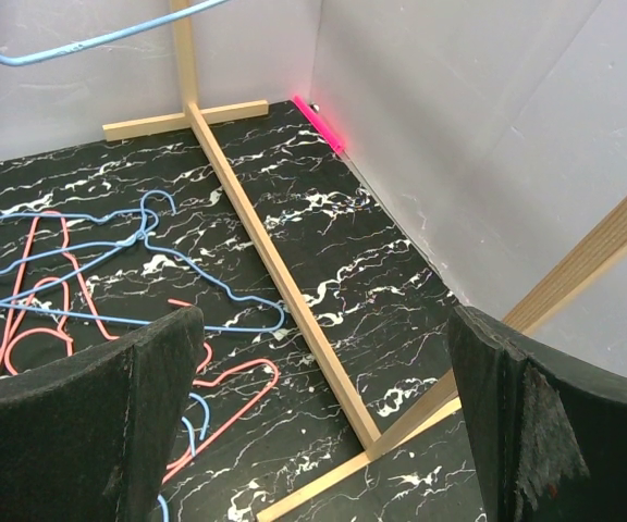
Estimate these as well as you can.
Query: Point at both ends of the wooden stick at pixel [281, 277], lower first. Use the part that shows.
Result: [372, 443] and [188, 104]
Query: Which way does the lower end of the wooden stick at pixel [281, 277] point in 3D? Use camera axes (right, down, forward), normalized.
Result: [0.45, 0.77, -0.46]
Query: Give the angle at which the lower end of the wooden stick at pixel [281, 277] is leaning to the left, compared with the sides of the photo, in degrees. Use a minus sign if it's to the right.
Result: -28
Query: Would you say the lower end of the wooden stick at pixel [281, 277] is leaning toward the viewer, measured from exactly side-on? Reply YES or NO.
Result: YES
